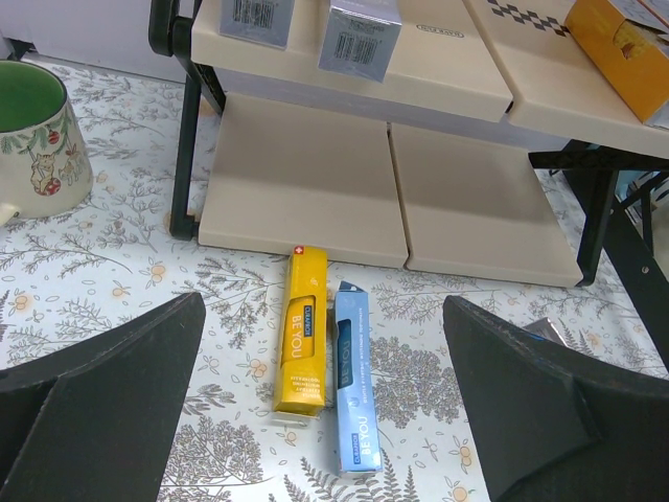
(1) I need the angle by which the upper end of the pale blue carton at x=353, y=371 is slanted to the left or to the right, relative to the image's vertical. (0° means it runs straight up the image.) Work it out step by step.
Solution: Ends: upper x=346, y=281; lower x=361, y=471
Result: 4 deg to the left
